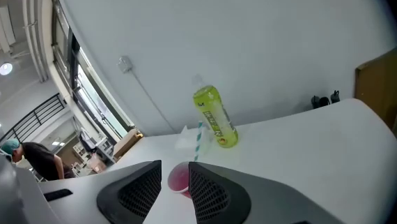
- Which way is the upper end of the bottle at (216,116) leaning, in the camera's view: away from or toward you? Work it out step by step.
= Ends: upper (200,88); lower (232,146)
Axis, lower to upper (right, down, forward): x=-0.50, y=-0.79, z=-0.36
Result: toward
